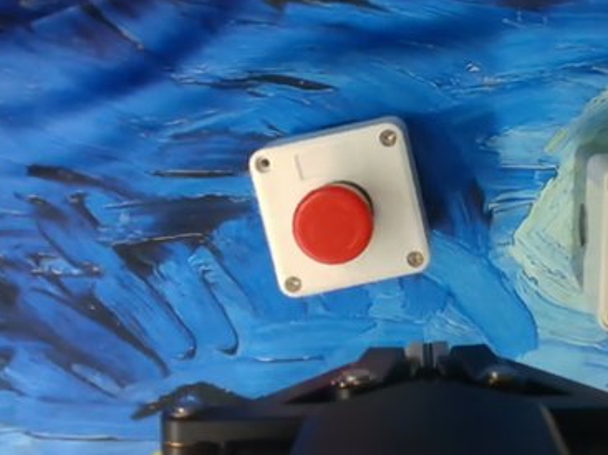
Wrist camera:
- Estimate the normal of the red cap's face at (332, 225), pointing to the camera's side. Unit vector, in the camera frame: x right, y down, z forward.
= [-0.14, 0.22, -0.96]
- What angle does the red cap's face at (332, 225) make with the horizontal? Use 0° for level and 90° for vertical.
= 4 degrees.
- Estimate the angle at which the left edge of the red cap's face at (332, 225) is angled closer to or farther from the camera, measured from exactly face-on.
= Farther by 6 degrees.
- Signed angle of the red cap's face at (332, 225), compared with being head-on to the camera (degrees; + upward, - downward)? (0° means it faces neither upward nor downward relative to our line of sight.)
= -13
